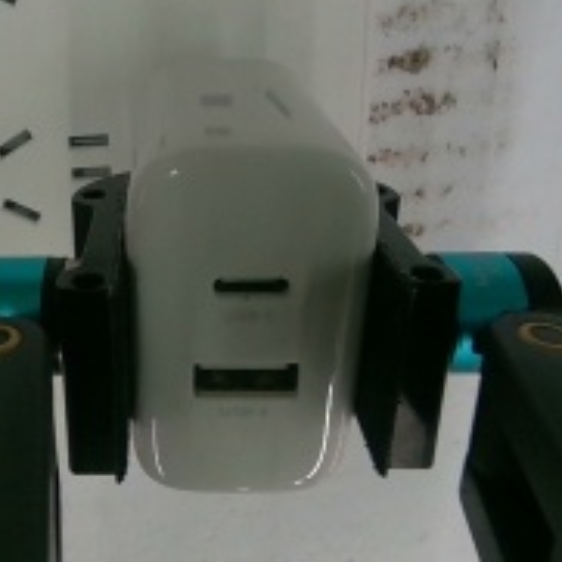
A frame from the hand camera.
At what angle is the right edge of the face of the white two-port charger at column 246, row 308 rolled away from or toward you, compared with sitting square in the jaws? 2 deg away
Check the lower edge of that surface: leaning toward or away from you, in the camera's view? Away
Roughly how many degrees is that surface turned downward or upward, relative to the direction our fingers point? 1 deg down
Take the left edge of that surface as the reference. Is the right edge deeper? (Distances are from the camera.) Yes
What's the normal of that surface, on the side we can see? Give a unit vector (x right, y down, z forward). (0.20, 0.45, -0.87)
